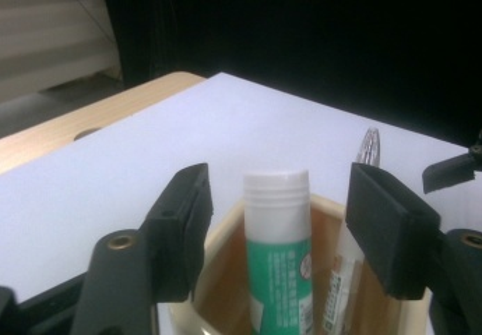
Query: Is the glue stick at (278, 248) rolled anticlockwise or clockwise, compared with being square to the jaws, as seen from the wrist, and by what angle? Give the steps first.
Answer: Ends: upper (274, 172); lower (282, 334)
Axis, lower to upper (right, down, forward): [-0.04, -1.00, 0.02]
Fingers: [0.03, -0.32, 0.95]
Result: anticlockwise by 3°
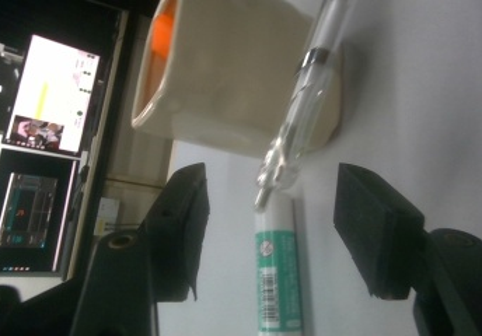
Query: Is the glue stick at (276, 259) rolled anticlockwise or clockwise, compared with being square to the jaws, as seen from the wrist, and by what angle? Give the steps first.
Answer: Ends: upper (274, 192); lower (279, 335)
Axis, lower to upper (right, down, forward): [0.00, -0.93, 0.37]
Fingers: [0.01, -0.32, 0.95]
Result: anticlockwise by 1°
